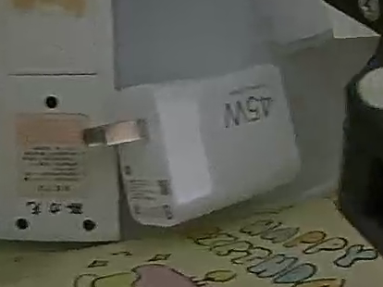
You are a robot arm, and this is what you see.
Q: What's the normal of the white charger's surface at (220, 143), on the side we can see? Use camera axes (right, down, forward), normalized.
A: [0.55, -0.01, -0.84]
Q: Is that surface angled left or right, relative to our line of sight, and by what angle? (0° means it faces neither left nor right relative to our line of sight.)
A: right by 36°
